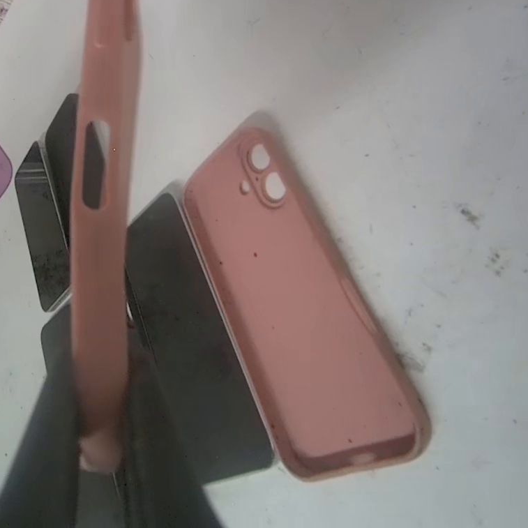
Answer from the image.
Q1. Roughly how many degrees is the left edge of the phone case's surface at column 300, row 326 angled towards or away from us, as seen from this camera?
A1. 35° away from us

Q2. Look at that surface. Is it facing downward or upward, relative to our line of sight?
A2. downward

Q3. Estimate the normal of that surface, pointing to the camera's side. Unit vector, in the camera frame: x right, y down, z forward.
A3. (-0.61, 0.07, -0.79)

